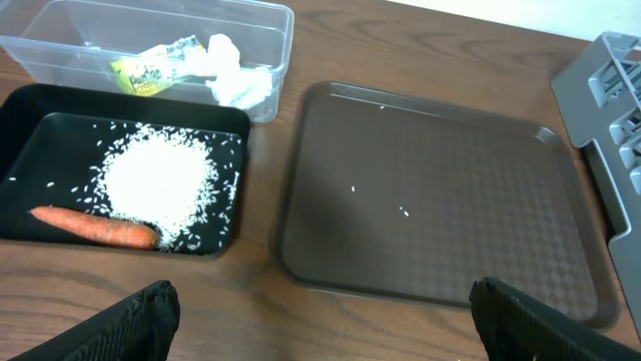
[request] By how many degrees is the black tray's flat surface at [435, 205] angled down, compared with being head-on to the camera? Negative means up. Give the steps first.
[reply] Normal (right, down, forward): [0.12, -0.49, -0.86]
Result: -28
